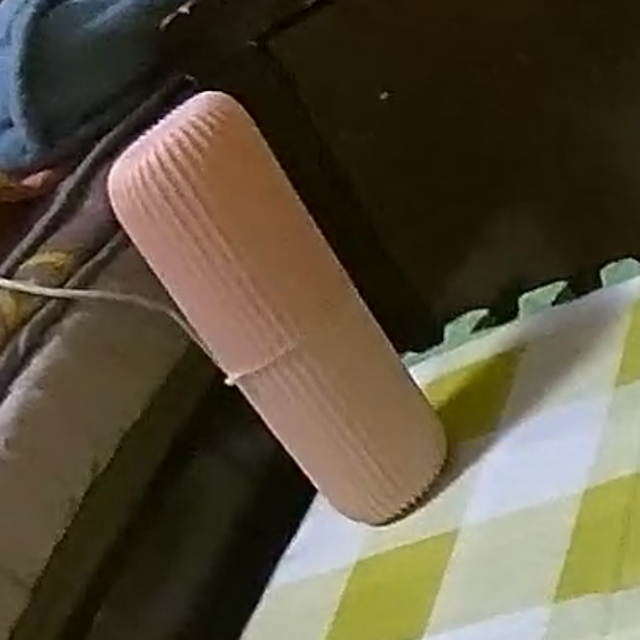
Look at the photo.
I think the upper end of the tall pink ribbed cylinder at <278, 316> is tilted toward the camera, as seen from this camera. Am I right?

yes

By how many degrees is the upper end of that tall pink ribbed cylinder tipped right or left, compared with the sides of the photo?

left by 33°

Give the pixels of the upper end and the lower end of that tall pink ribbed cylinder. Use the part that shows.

<158, 121> and <410, 507>

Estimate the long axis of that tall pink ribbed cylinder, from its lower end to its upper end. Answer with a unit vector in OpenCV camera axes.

x=-0.54, y=-0.77, z=-0.33

